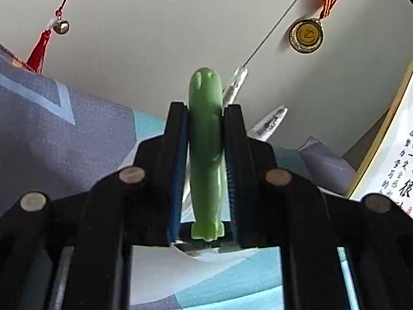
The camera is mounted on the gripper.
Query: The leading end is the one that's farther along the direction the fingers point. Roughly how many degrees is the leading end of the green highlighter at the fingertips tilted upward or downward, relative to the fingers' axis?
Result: 56 degrees up
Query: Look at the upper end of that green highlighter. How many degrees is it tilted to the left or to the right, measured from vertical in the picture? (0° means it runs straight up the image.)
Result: 0 degrees
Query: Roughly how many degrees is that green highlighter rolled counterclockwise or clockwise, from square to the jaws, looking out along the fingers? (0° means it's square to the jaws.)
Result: 1 degree CCW
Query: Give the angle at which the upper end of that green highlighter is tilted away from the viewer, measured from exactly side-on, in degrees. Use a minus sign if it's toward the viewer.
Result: -3
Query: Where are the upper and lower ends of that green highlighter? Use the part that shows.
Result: (205, 67) and (207, 241)
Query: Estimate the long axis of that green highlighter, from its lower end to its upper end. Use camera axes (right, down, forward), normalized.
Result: [-0.01, -1.00, -0.05]
